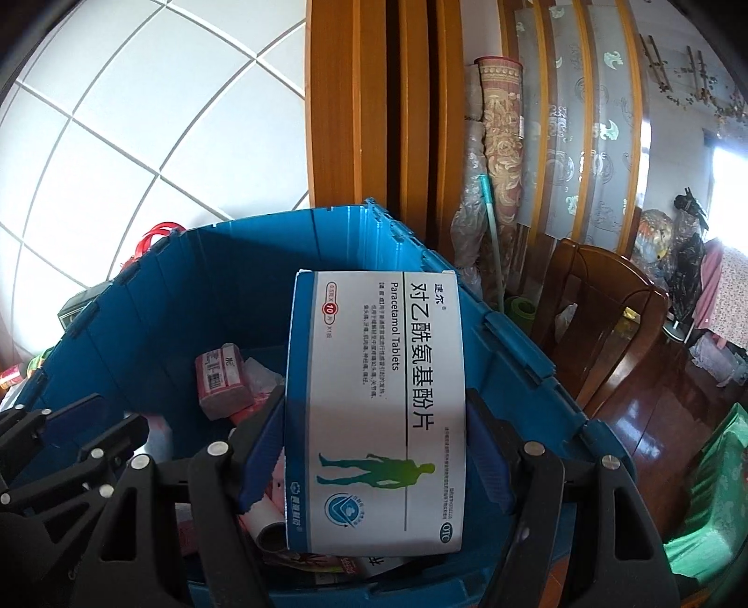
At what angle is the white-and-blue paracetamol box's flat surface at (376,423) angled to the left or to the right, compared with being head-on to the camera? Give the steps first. Normal (right, down, forward): [0.01, -0.41, -0.91]
Result: Right by 1°.
